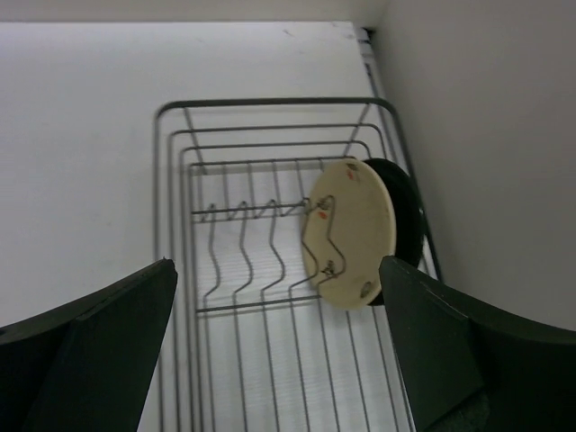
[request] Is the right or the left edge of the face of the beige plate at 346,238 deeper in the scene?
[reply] left
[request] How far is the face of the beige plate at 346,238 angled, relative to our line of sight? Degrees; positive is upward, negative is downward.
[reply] 3
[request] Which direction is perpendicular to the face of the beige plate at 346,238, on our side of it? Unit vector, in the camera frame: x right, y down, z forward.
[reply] x=-0.87, y=-0.06, z=-0.48
